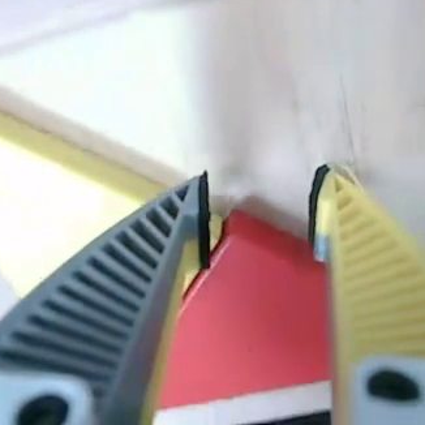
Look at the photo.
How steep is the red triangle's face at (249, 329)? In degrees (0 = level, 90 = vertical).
0 deg

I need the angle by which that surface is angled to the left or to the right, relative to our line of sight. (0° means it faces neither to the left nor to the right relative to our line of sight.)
0 deg

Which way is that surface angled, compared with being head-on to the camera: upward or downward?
Down

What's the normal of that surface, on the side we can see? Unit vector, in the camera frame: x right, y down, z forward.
x=-0.06, y=0.58, z=-0.82

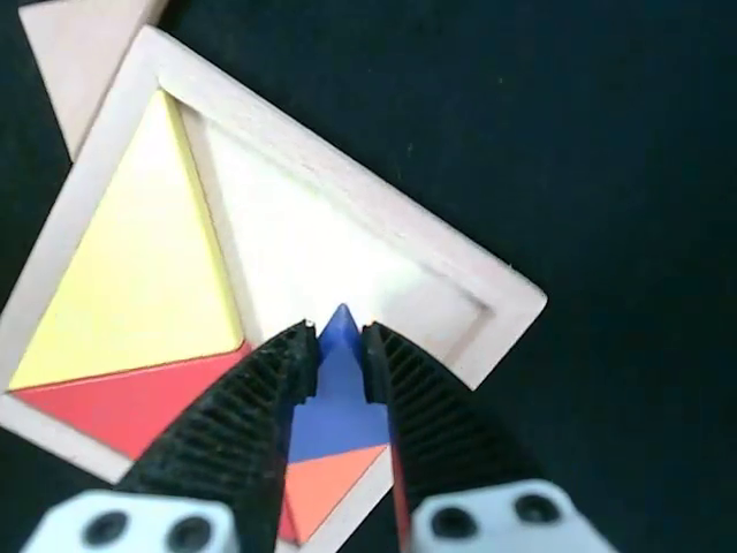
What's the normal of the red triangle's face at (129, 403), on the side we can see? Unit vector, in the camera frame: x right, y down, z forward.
x=0.04, y=0.34, z=-0.94

